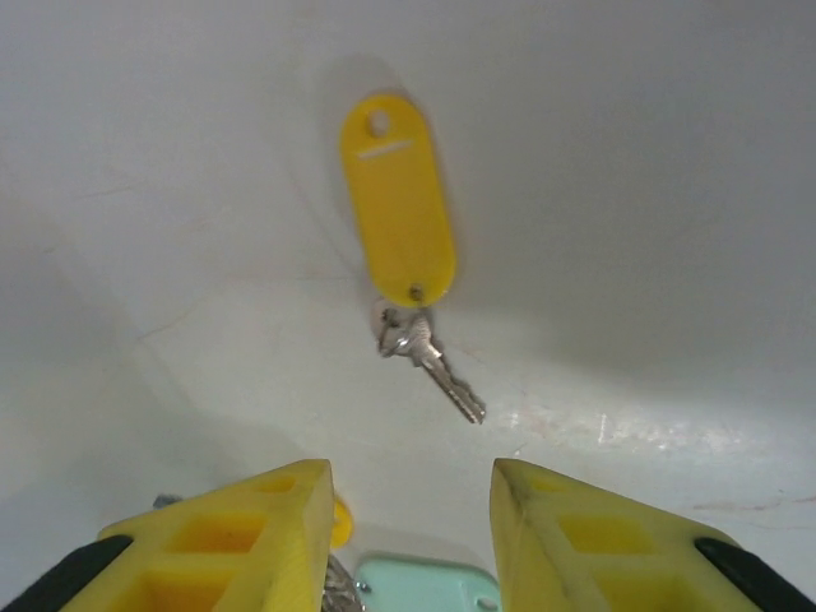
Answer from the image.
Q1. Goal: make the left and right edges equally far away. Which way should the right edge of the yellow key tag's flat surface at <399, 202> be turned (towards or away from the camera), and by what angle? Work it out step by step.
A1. Normal (right, down, forward): x=-0.38, y=0.25, z=-0.89
Result: Turn it away from the camera by 23 degrees.

